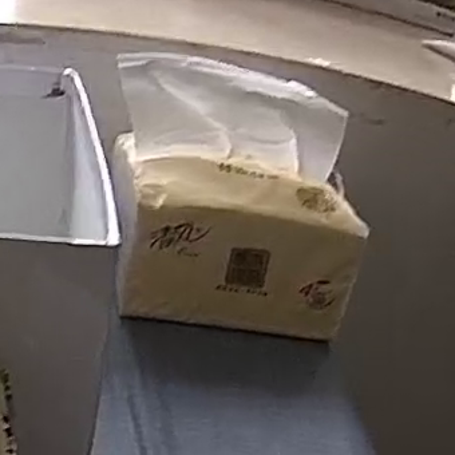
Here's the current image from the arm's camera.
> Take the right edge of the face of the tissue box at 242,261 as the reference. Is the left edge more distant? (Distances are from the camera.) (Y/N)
N
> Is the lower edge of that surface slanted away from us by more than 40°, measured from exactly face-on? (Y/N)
N
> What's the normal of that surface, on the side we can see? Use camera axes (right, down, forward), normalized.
[0.22, 0.45, -0.87]
